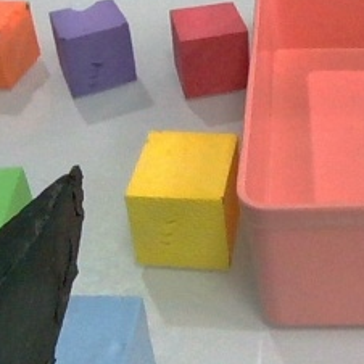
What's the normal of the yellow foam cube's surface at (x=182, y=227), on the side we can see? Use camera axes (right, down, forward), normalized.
x=-0.22, y=0.67, z=-0.71
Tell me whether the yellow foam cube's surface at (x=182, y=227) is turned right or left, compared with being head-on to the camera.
left
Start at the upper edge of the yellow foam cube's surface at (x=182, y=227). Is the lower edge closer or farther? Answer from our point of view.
farther
